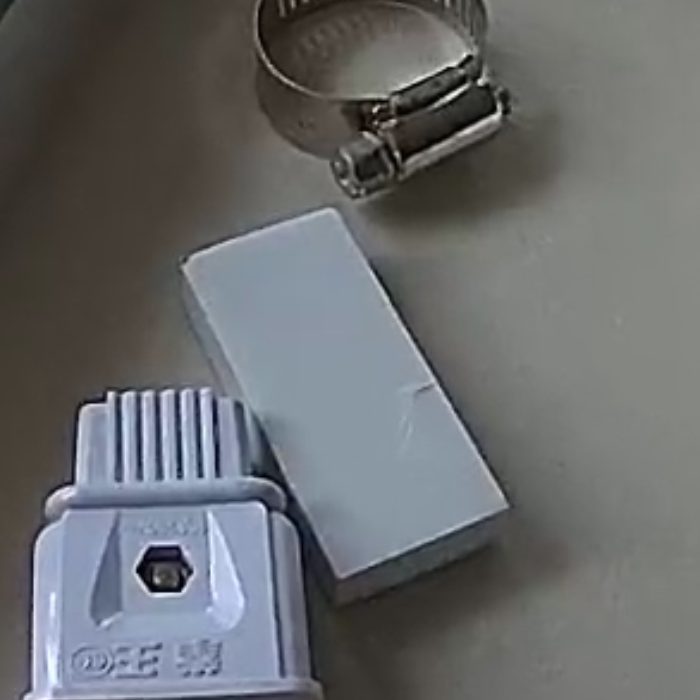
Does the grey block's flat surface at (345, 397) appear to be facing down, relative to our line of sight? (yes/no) no
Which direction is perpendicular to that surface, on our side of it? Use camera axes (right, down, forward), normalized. [0.07, -0.50, -0.86]
